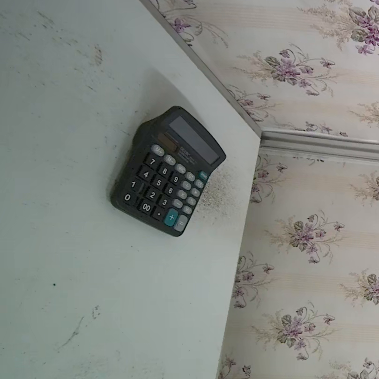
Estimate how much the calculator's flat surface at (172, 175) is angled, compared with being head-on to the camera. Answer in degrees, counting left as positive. -50
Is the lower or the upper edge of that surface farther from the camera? Lower.
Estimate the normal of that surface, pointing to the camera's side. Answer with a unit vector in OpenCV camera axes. x=0.77, y=0.17, z=-0.61
